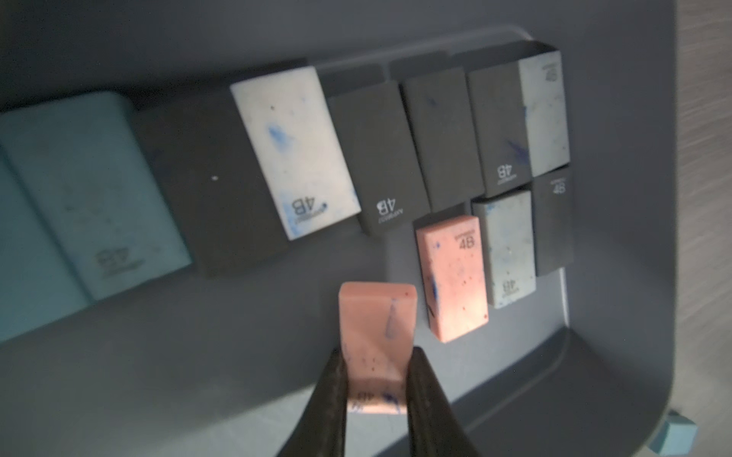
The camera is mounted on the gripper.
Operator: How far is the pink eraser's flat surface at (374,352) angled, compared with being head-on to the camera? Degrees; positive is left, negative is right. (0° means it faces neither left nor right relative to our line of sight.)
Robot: 3
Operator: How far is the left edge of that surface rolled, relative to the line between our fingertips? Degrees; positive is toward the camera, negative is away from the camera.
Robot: -3
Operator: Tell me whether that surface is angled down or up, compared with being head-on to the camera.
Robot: Down
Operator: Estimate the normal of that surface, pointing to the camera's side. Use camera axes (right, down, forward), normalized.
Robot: (-0.07, 0.20, -0.98)
